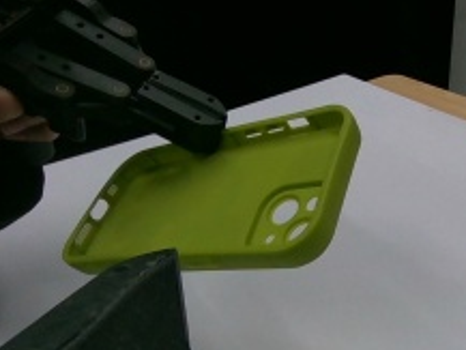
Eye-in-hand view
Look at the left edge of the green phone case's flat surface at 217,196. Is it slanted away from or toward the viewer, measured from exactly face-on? Away.
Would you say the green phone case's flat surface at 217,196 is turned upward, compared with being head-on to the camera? Yes.
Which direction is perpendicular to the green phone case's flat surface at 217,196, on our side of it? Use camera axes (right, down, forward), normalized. (-0.57, -0.64, -0.51)
